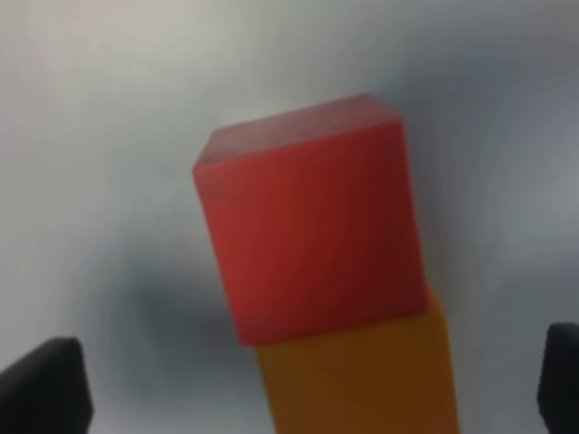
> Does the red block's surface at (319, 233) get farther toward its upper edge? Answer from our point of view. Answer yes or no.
no
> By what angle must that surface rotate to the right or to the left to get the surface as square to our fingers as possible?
turn it to the left by 3 degrees
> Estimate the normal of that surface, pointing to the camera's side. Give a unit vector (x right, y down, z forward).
x=0.05, y=0.30, z=-0.95
